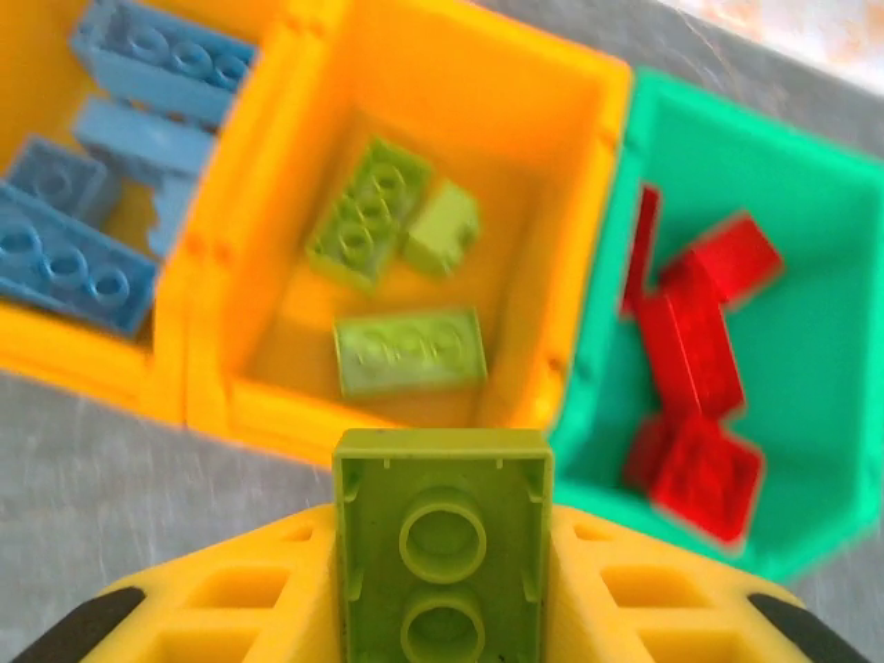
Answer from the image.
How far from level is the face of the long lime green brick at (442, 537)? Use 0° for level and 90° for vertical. 18°
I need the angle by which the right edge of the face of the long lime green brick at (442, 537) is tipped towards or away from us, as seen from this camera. 0°
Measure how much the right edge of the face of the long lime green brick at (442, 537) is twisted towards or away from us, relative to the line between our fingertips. 1° away from us
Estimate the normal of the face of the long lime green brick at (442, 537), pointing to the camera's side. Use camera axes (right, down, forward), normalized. (0.00, 0.06, -1.00)
